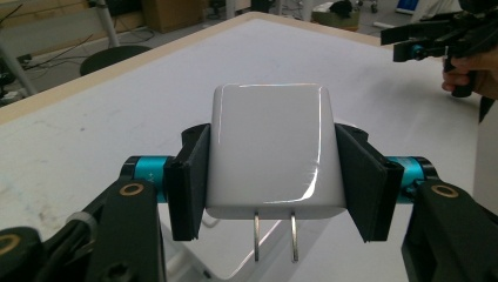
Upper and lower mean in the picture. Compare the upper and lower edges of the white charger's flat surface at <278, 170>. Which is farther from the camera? upper
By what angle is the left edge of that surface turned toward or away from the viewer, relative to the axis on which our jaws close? away by 2 degrees
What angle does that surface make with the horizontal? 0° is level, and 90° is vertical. 26 degrees
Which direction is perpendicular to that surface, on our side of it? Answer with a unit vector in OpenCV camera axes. [-0.04, -0.39, -0.92]
